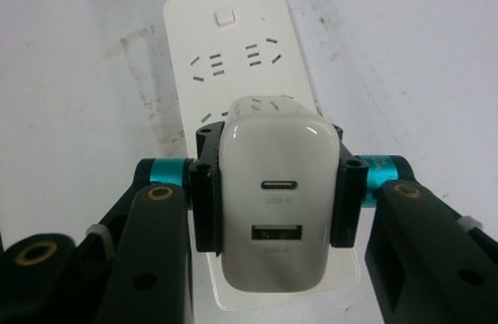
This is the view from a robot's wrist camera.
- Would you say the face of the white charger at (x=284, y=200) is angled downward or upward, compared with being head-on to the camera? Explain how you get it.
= Normal (right, down, forward): [-0.01, 0.27, -0.96]
Result: Down.
